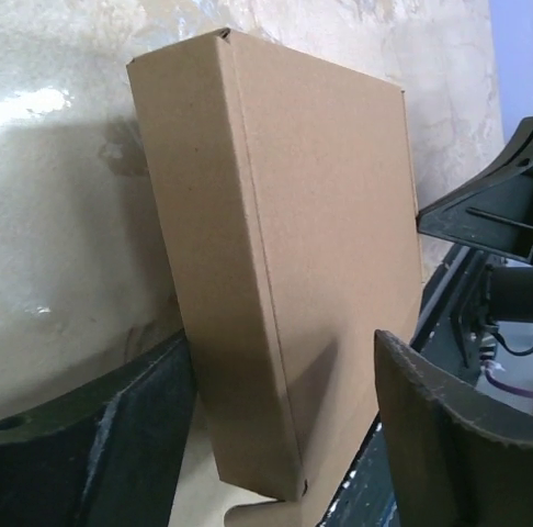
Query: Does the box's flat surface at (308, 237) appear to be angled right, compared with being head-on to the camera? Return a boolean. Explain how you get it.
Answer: Normal (right, down, forward): (0.84, -0.03, -0.54)
Result: true
